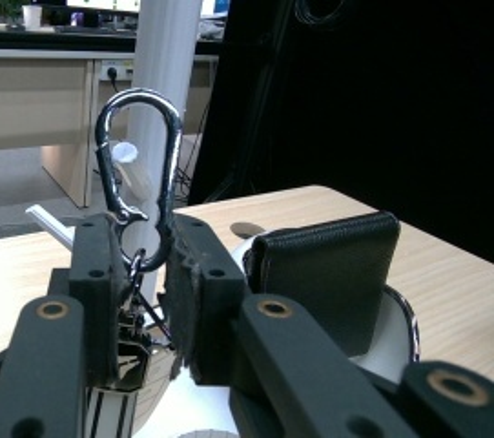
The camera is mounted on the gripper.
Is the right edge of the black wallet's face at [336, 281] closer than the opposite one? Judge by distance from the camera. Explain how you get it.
Normal (right, down, forward): x=0.52, y=0.35, z=-0.78
Result: no
